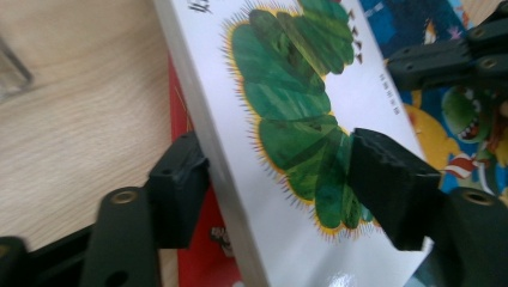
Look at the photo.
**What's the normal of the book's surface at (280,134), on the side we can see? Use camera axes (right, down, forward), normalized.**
[0.46, -0.24, -0.86]

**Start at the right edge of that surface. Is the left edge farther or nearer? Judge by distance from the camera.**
Nearer

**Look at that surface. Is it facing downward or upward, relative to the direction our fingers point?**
Up

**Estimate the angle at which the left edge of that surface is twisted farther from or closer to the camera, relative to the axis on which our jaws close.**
Closer by 27°

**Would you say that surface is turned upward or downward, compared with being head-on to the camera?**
Up

